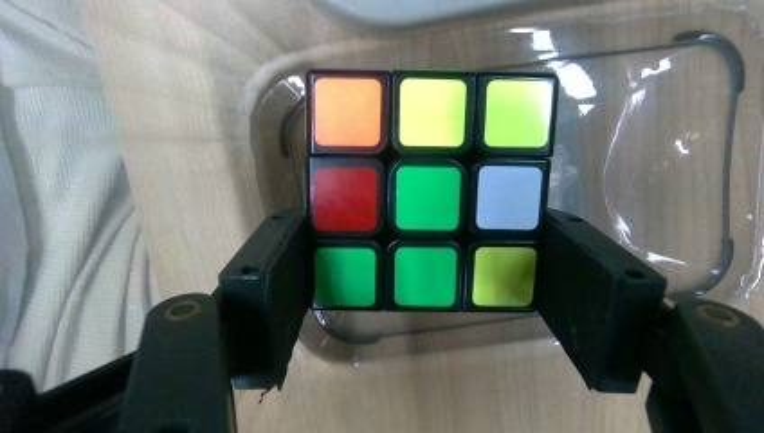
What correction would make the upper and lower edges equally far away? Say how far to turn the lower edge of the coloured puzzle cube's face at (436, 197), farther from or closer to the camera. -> Turn it 9 degrees closer to the camera.
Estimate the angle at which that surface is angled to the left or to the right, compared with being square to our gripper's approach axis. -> 0 degrees.
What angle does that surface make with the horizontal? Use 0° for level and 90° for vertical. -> 2 degrees.
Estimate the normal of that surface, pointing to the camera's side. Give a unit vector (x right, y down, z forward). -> [0.00, 0.20, -0.98]
